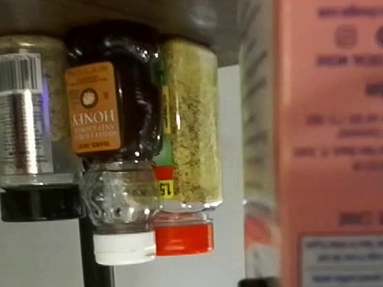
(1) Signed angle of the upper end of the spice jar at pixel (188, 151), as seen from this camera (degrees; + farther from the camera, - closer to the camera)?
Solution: 4
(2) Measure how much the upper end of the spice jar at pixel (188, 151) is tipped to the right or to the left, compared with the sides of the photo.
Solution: 1° to the right.
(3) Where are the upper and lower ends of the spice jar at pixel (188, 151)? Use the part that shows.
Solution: (191, 39) and (186, 256)
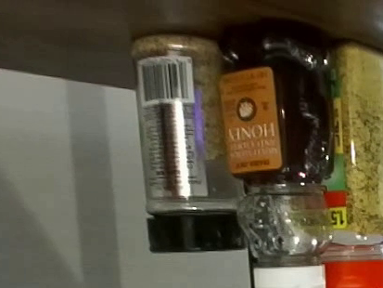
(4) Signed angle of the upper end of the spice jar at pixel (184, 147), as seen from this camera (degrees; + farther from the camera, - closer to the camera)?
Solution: 4
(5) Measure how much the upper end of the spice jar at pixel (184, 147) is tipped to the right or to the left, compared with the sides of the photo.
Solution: 7° to the left.
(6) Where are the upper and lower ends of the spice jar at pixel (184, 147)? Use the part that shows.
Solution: (169, 34) and (197, 251)
